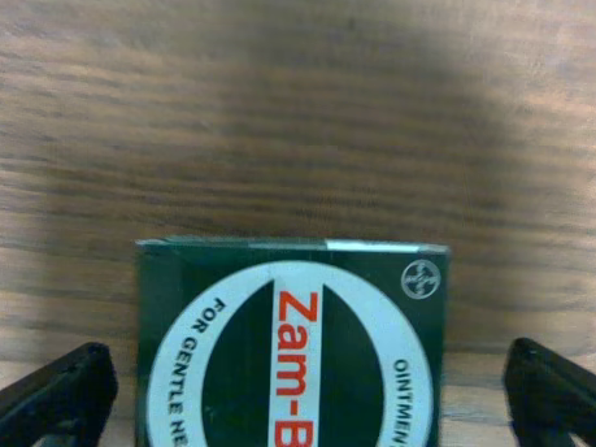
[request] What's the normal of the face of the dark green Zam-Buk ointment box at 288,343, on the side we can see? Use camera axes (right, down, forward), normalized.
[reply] [0.07, -0.02, -1.00]
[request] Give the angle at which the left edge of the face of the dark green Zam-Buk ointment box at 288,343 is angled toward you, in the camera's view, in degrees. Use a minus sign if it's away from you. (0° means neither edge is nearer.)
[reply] 3
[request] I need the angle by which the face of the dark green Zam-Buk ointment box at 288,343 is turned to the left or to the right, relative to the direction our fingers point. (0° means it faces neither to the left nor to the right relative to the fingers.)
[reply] right by 4 deg
